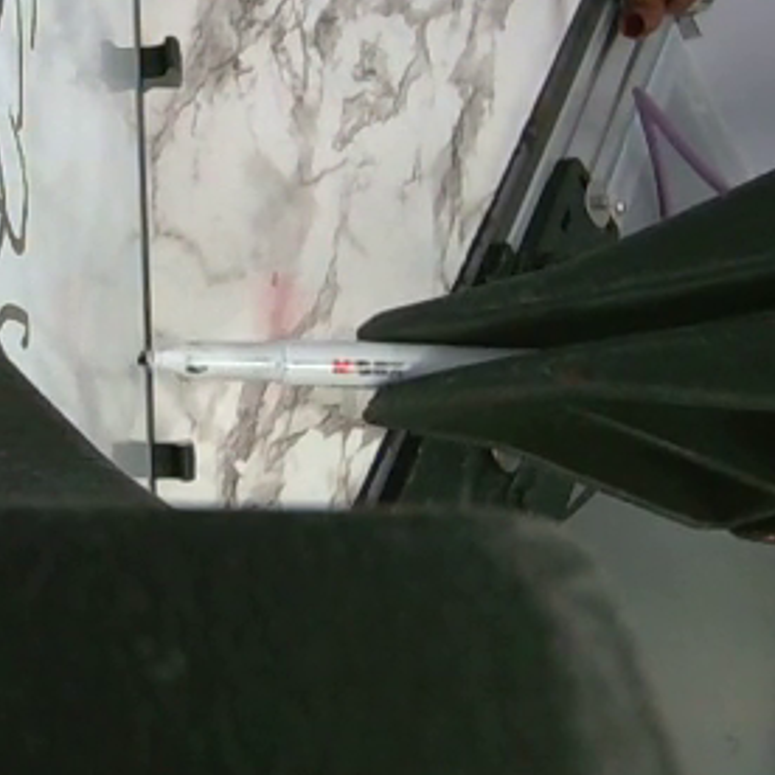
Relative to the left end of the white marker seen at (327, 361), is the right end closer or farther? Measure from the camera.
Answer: farther
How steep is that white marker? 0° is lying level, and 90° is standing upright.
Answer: 42 degrees
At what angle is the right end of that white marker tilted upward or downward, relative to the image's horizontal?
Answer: upward by 1 degree
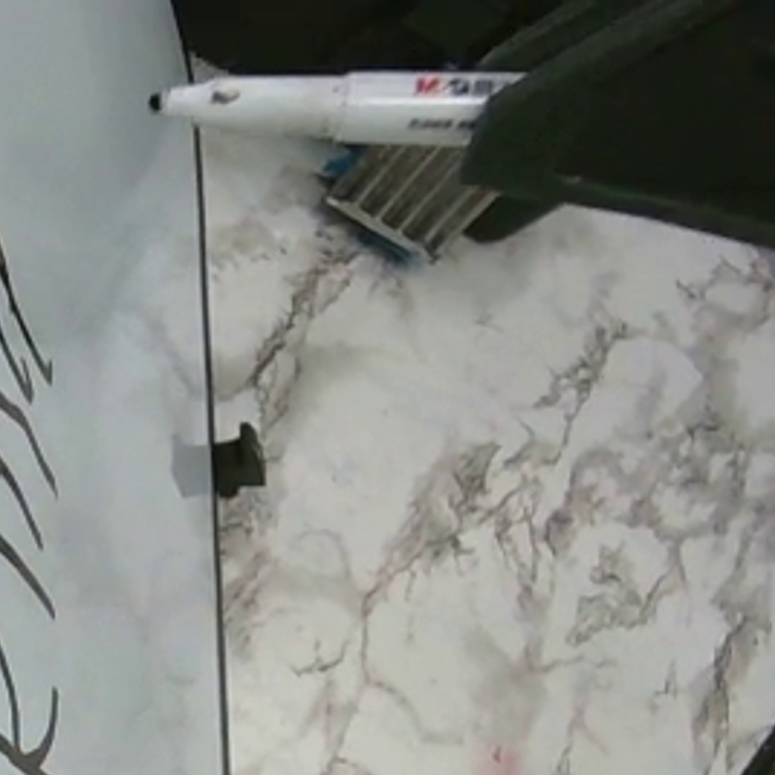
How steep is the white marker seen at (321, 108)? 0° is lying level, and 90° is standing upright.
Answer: 33 degrees
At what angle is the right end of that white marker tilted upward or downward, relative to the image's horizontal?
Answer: downward by 2 degrees
